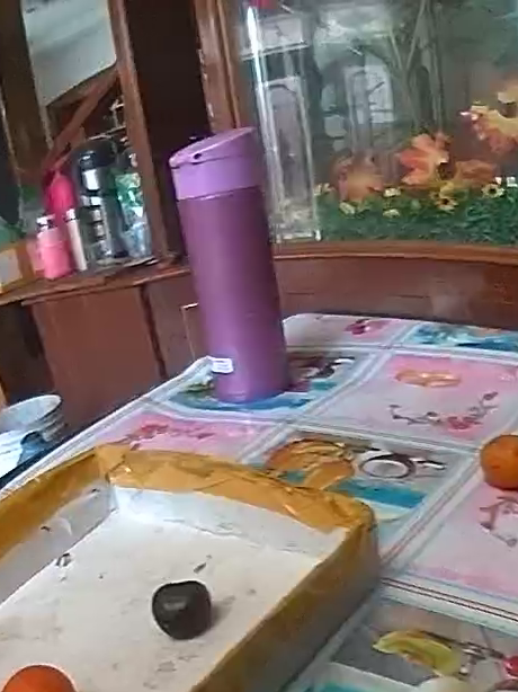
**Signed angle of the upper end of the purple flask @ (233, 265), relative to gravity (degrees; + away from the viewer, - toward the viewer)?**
1

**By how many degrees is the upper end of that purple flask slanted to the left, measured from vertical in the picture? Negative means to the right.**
9

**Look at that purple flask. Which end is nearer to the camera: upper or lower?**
the upper end

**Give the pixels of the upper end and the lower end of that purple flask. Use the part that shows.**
(212, 131) and (256, 402)

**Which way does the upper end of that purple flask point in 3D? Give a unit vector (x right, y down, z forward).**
[-0.15, -0.95, -0.26]

